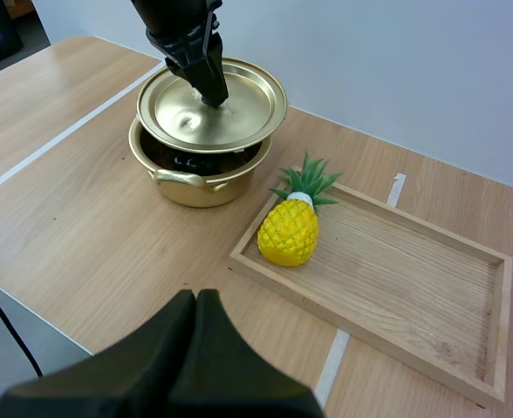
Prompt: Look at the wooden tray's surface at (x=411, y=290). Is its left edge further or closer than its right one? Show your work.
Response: Normal (right, down, forward): (0.08, -0.61, -0.78)
Result: Closer.

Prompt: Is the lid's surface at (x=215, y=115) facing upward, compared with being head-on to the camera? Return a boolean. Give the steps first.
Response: Normal (right, down, forward): (0.07, -0.55, -0.83)
Result: True

